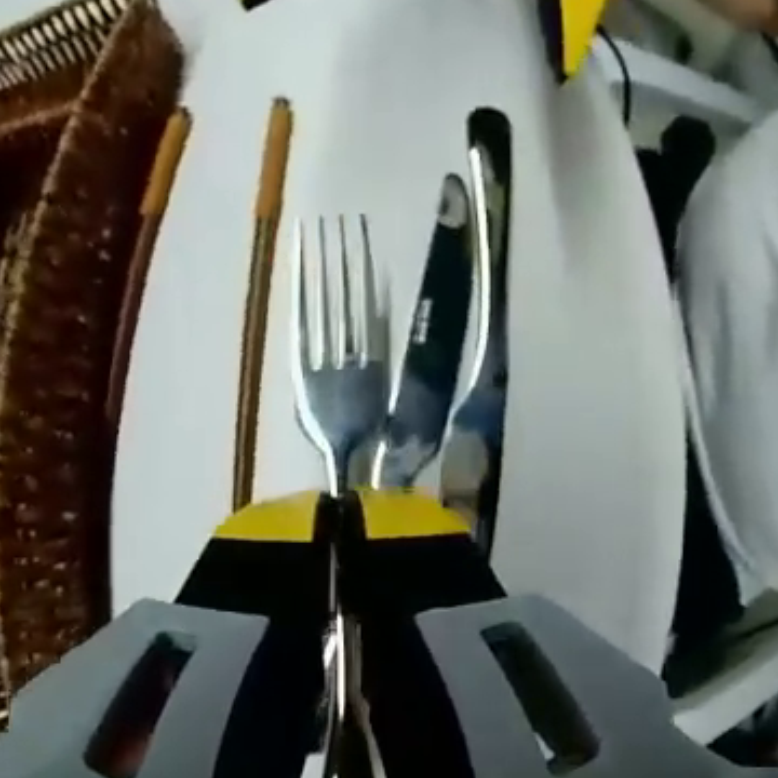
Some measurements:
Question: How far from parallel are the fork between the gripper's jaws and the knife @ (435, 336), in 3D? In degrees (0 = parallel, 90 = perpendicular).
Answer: 22°

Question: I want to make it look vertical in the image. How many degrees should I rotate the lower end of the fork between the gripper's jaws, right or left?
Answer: Turn it left by 3°

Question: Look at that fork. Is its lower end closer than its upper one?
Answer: Yes

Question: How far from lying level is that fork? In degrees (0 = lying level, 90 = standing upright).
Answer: 13°

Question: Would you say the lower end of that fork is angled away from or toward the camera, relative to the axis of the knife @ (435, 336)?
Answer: Toward the camera

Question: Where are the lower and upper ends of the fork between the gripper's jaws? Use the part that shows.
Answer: (347, 495) and (331, 216)

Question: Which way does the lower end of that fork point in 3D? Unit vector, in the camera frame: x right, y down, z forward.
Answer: x=0.10, y=0.93, z=-0.35

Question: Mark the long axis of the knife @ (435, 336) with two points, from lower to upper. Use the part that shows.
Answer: (399, 493) and (460, 176)

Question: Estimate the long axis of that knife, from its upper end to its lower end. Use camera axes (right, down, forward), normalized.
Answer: x=-0.22, y=0.97, z=-0.14

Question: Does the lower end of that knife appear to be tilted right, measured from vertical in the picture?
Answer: No

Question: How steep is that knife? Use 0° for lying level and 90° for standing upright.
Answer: 1°

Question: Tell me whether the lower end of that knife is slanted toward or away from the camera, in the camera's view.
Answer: Toward the camera

